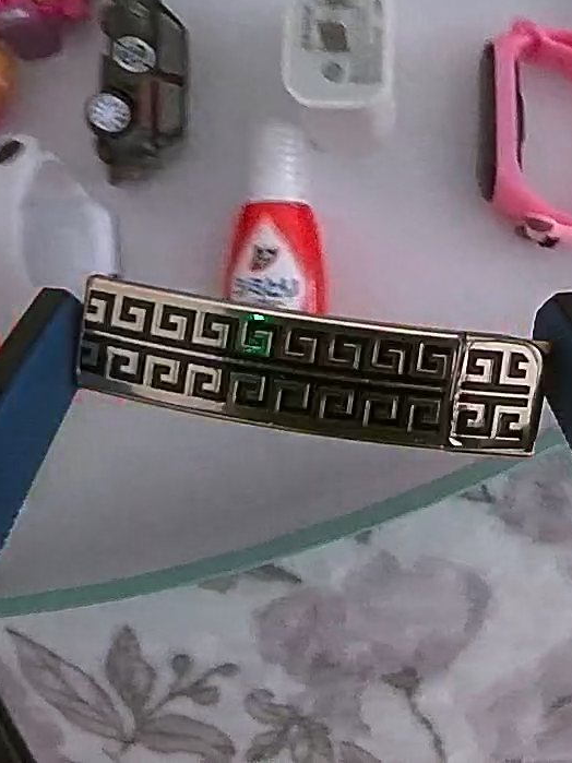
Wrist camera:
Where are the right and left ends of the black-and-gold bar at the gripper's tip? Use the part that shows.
x=542, y=401 and x=69, y=329
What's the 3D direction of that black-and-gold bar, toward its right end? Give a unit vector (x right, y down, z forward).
[0.98, 0.16, -0.14]
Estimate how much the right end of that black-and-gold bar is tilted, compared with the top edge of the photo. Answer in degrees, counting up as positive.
-9
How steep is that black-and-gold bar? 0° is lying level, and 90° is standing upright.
2°
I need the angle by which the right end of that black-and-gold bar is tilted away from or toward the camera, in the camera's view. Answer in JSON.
{"direction": "toward", "degrees": 7}
